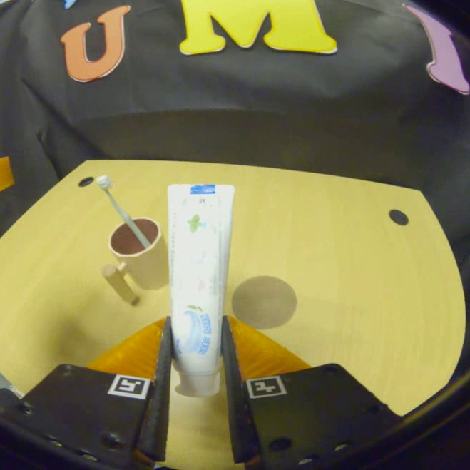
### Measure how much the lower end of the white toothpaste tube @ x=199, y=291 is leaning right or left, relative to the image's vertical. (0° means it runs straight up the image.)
left by 1°

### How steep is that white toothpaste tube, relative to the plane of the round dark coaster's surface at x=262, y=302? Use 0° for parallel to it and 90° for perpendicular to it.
48°

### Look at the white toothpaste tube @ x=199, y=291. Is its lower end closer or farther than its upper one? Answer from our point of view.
farther

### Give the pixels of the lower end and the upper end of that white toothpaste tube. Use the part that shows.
x=198, y=397 and x=201, y=184

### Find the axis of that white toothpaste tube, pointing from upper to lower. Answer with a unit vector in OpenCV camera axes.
x=-0.03, y=0.99, z=0.10

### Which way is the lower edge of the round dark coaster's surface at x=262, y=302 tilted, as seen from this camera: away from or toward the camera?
toward

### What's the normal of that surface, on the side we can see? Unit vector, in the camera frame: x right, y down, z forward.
x=-0.03, y=-0.67, z=-0.74

